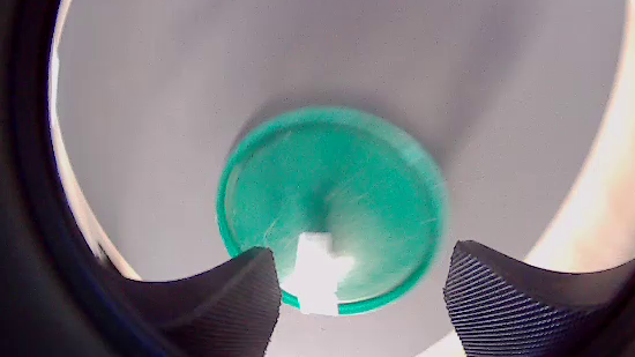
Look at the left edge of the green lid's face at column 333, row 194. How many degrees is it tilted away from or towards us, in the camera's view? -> Away by 2 deg.
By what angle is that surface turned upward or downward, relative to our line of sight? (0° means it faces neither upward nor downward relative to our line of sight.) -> Down by 16 deg.
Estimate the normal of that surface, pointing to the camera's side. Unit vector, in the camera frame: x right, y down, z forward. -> x=-0.08, y=0.23, z=-0.97
